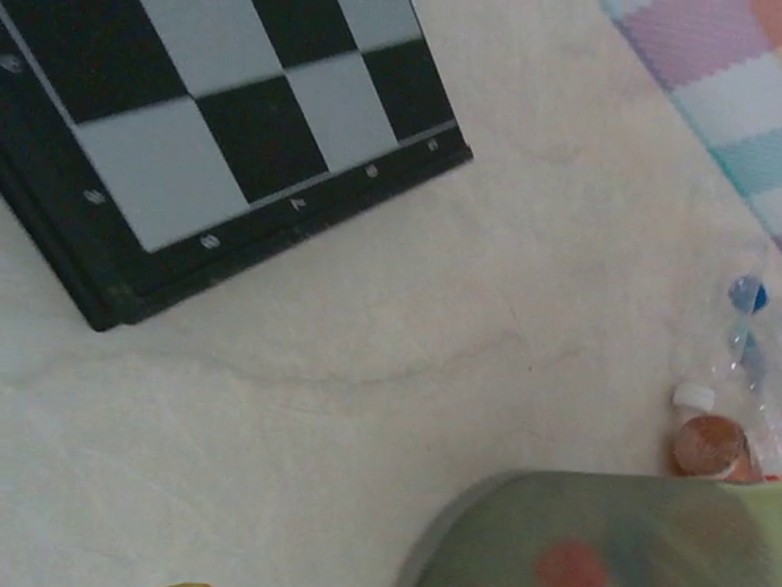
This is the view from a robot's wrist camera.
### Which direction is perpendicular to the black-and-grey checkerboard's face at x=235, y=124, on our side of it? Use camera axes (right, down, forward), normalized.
[0.59, -0.10, -0.80]

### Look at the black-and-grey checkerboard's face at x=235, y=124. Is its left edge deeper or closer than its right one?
closer

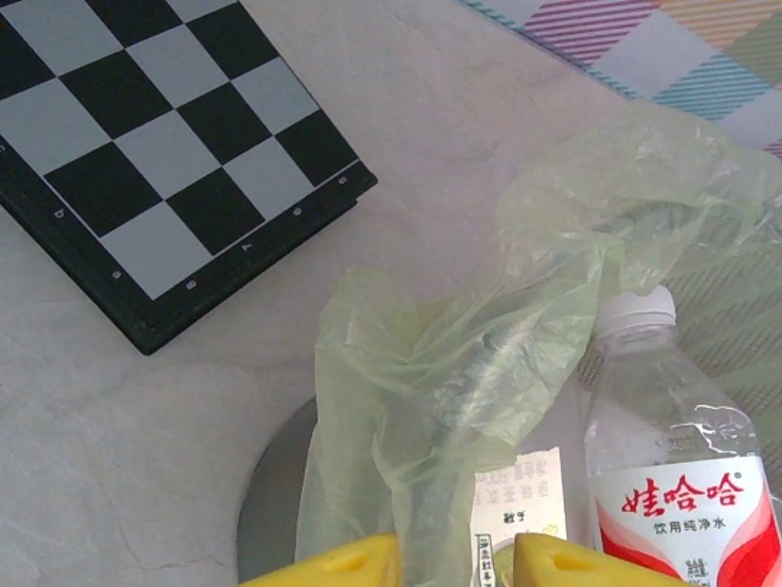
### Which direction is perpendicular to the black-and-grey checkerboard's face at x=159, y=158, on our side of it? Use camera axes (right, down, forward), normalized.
[0.40, -0.23, -0.89]

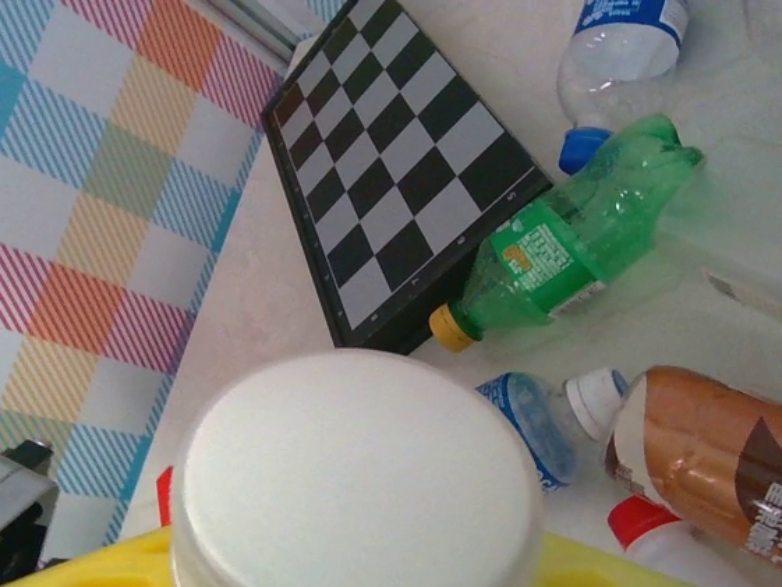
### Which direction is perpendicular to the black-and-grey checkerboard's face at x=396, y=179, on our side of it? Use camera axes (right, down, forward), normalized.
[-0.64, -0.34, -0.69]

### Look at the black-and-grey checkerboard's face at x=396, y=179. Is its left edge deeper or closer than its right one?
deeper

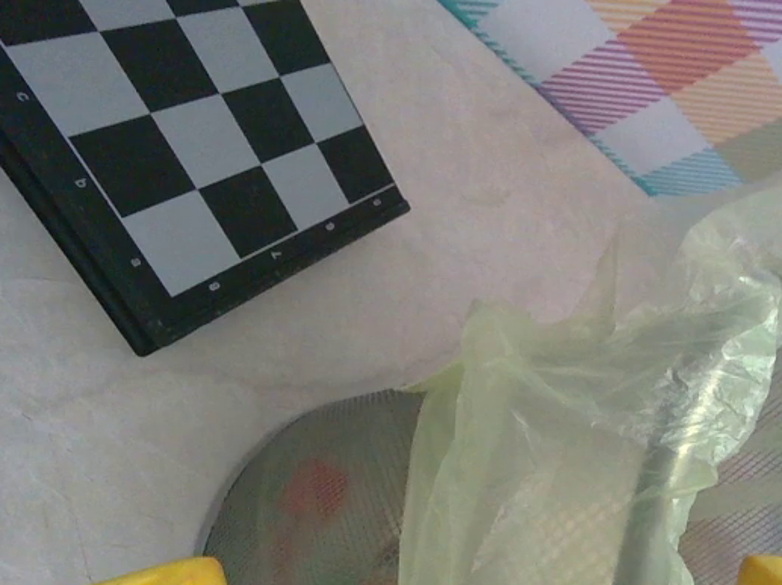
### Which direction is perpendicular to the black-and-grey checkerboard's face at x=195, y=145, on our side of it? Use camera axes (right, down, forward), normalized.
[0.56, -0.20, -0.80]

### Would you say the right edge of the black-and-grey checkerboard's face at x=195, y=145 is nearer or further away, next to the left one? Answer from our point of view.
further away

